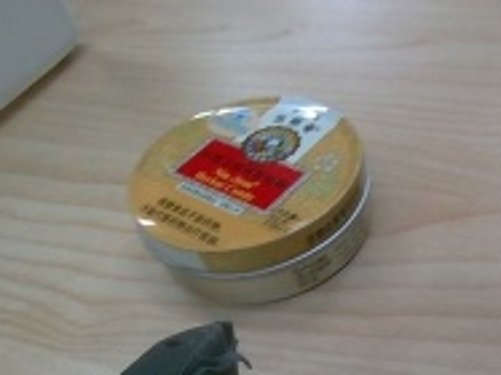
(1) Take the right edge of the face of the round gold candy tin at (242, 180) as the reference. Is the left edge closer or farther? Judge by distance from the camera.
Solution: Farther
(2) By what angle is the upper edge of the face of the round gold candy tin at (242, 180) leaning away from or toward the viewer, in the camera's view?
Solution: 51° away
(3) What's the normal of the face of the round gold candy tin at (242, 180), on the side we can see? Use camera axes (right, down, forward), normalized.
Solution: [-0.27, -0.74, -0.61]
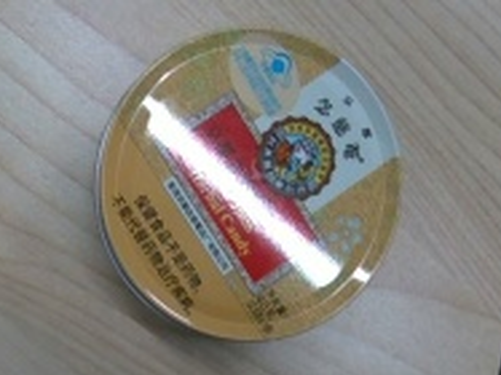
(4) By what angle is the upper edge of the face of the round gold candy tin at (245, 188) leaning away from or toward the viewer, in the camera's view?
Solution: 6° away
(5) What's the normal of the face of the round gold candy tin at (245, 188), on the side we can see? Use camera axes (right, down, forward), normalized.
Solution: [0.26, -0.11, -0.96]
